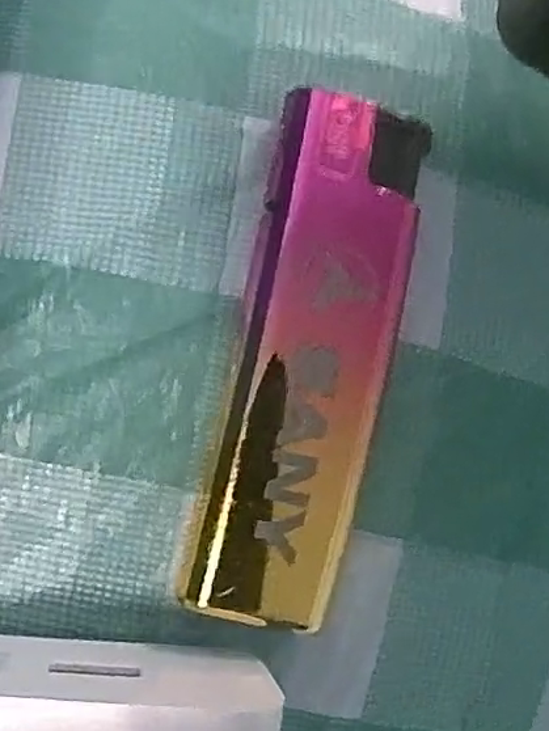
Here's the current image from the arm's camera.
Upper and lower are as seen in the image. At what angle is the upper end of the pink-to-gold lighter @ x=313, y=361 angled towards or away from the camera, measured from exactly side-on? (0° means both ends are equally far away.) 6° away from the camera
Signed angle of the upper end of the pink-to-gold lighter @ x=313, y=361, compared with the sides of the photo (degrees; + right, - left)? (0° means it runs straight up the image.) 12
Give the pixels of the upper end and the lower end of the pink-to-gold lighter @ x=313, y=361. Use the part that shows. x=360, y=96 and x=251, y=627
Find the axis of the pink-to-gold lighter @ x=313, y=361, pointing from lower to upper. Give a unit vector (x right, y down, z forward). [0.21, -0.97, 0.08]
